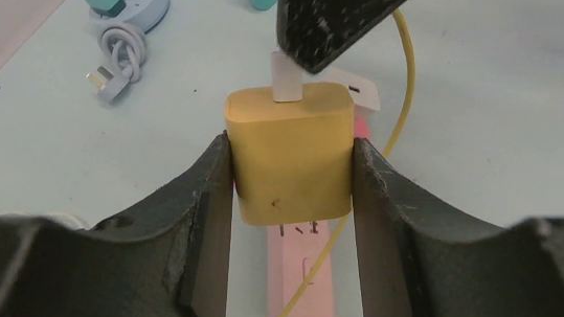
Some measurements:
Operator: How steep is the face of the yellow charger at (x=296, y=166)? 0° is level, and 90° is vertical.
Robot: 53°
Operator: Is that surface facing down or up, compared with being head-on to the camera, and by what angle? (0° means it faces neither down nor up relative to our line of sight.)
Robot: down by 28°
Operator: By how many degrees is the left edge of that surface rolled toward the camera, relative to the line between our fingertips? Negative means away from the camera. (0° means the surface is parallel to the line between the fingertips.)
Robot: 3
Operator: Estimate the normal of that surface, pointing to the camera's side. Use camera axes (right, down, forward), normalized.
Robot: [0.00, 0.45, -0.89]
